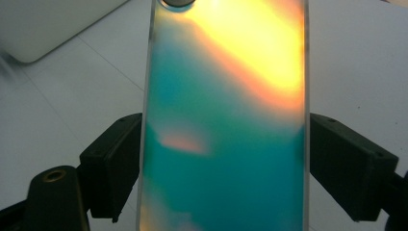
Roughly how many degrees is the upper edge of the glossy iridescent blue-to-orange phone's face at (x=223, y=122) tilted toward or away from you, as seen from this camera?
away from me by 3 degrees
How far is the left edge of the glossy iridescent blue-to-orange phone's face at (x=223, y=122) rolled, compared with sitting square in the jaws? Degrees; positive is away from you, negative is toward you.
0
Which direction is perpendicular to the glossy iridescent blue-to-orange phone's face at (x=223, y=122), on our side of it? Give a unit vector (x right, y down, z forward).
[0.02, -0.08, -1.00]
